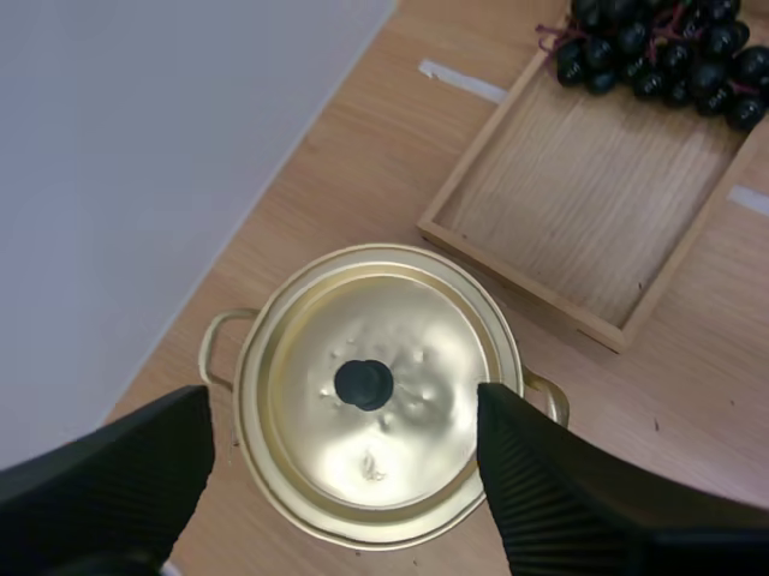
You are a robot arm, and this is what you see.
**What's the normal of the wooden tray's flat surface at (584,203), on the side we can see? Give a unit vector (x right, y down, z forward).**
x=-0.27, y=-0.23, z=-0.94

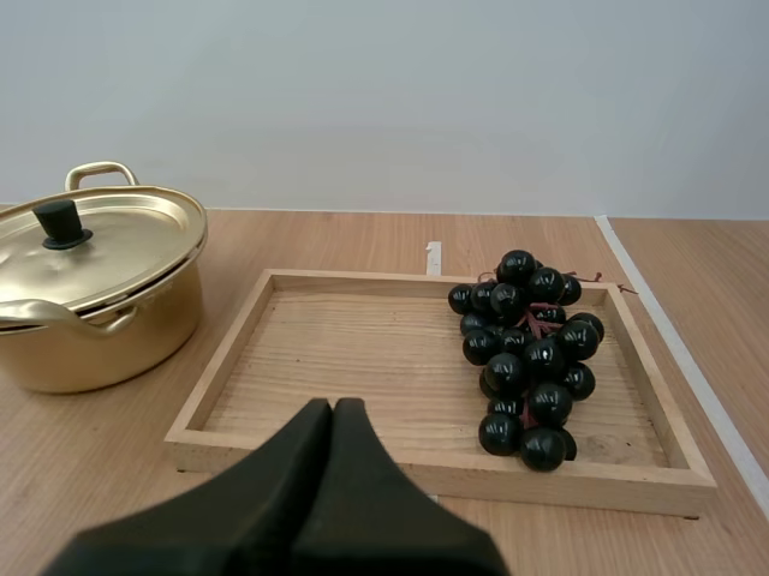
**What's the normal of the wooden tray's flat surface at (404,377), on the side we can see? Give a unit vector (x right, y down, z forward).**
x=-0.03, y=-0.81, z=-0.58

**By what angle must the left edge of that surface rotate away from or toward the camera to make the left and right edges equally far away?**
0 deg.

